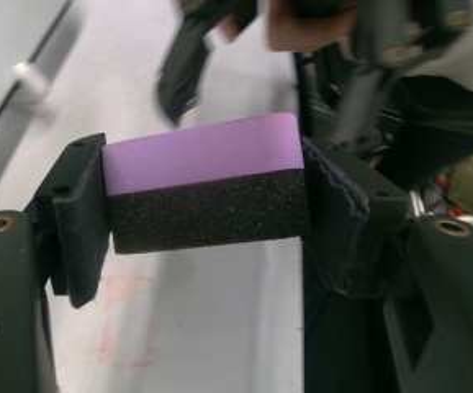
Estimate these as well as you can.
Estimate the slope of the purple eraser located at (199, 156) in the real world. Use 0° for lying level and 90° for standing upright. 27°
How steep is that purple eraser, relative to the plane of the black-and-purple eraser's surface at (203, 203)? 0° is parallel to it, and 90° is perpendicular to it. 0°
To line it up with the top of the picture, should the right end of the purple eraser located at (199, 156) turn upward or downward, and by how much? Turn it down by 9°
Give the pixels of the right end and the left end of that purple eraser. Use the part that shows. (300, 141) and (103, 171)
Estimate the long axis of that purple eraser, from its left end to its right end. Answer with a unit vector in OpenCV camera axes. [0.99, -0.14, 0.01]
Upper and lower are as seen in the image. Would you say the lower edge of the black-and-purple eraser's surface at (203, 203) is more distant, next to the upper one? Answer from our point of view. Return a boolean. True
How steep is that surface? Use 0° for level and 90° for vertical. 51°
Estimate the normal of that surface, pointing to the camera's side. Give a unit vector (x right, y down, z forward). [0.05, 0.27, -0.96]
